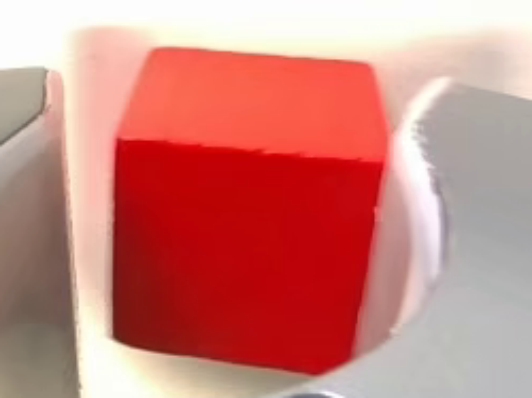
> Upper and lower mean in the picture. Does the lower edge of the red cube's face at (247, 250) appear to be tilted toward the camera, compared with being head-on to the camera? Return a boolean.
false
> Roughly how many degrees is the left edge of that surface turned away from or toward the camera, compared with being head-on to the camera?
away by 5°
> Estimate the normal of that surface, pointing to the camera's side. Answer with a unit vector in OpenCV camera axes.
[-0.05, 0.45, -0.89]
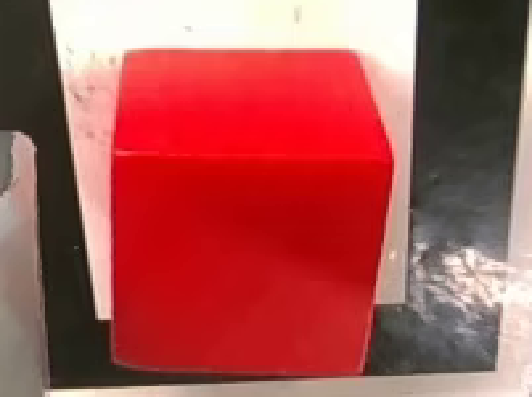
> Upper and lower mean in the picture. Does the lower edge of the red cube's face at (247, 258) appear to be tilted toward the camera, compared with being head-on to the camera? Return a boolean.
false
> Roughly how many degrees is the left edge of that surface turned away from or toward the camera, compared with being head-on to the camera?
toward by 1°
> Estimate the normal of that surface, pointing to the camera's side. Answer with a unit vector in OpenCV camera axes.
[0.03, 0.49, -0.87]
